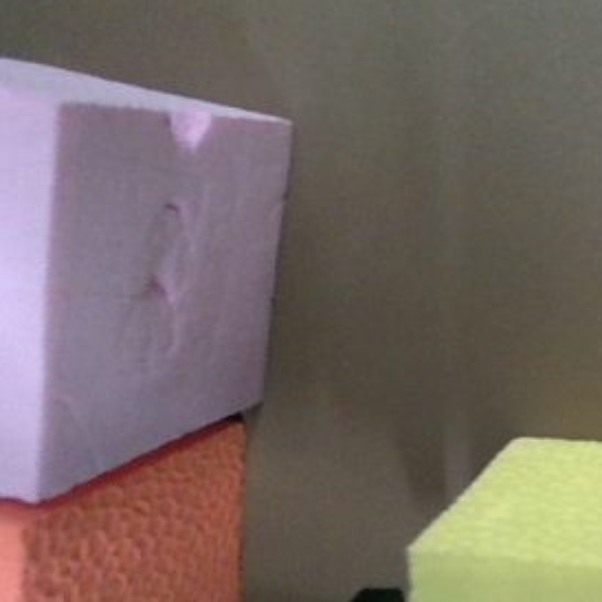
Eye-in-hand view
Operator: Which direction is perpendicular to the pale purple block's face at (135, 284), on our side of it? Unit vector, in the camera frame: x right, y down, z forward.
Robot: x=0.86, y=0.20, z=-0.47
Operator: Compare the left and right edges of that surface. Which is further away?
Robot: Right.
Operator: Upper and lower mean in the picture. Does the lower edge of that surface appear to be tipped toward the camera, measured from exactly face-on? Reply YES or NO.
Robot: NO
